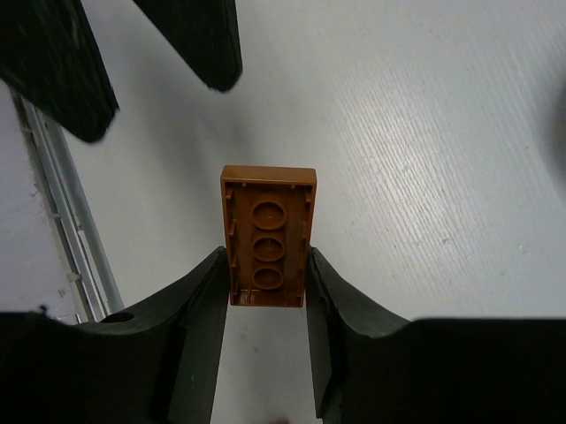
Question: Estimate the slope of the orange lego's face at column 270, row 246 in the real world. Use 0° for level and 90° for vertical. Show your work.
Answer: Normal (right, down, forward): (-0.02, 0.52, -0.85)
Up: (-0.19, -0.03, -0.98)
Result: 35 deg

